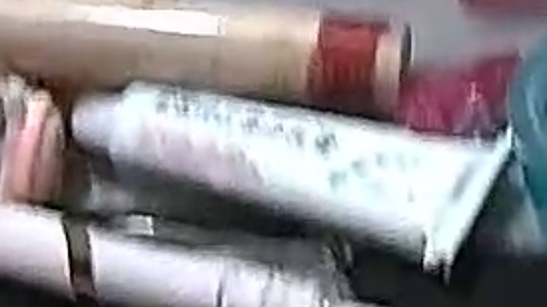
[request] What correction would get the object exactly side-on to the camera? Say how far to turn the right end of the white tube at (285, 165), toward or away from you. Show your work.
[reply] Ends: right (498, 220); left (75, 107)
Axis, left to right (right, down, forward): x=0.79, y=0.20, z=-0.58
Result: Turn it 36° away from me
